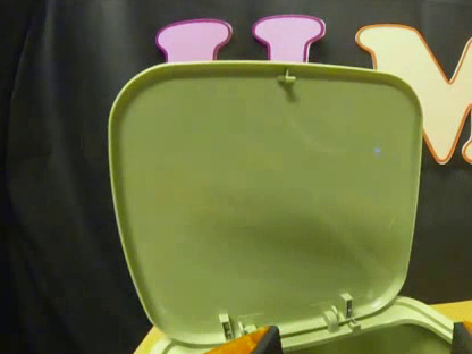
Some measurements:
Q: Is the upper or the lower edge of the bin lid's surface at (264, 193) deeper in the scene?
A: The lower edge.
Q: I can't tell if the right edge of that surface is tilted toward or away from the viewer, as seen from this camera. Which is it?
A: Away.
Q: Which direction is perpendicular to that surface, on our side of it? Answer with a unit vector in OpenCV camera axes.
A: [0.19, 0.27, -0.94]
